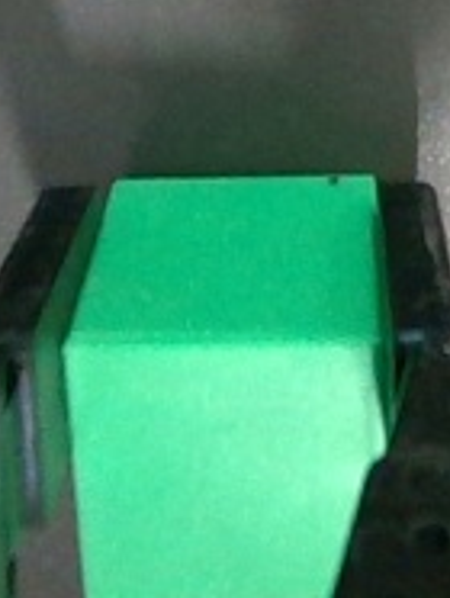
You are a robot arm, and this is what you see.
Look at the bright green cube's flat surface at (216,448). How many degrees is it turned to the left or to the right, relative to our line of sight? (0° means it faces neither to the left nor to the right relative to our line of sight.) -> Left by 6 degrees
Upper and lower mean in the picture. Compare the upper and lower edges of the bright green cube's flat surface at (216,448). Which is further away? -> Lower
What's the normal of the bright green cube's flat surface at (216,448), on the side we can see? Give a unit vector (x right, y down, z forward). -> (-0.09, 0.49, -0.87)
